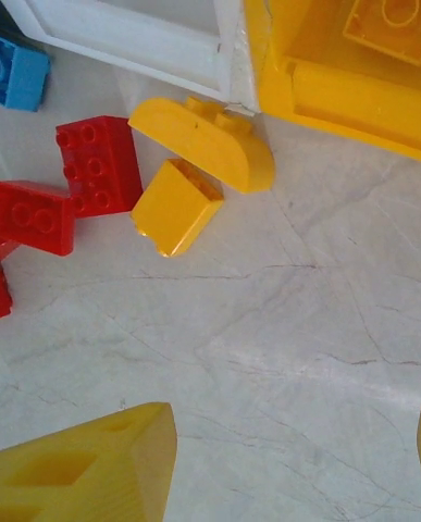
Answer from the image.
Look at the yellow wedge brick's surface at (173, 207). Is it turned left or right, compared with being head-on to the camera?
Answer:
left
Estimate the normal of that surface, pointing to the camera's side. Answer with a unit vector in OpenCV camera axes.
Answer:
[-0.48, 0.21, -0.85]
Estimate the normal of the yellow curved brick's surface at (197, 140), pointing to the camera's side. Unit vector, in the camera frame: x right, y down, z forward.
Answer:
[-0.49, 0.25, -0.84]
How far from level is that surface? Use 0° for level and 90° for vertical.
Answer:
2 degrees
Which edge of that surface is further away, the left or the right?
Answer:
the left edge
